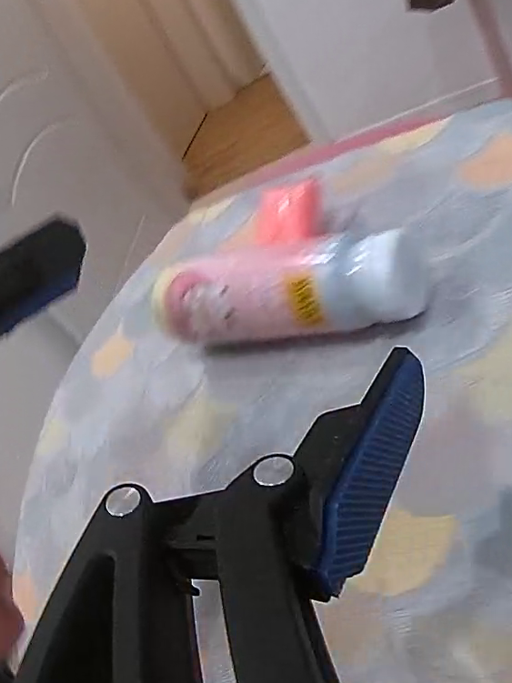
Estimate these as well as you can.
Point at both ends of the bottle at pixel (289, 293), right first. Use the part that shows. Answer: (428, 273) and (152, 310)
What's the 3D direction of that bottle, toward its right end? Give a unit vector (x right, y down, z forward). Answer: x=0.76, y=-0.08, z=-0.64
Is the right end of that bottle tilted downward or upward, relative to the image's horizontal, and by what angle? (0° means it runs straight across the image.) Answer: 8° up
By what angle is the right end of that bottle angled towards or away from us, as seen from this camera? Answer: 39° towards
